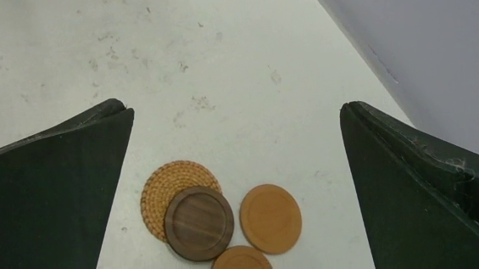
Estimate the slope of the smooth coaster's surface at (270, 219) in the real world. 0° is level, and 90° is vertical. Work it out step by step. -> Normal (right, down, forward): x=0.32, y=-0.38, z=-0.87
Up: x=0.31, y=-0.37, z=-0.87
Result: 1 degree
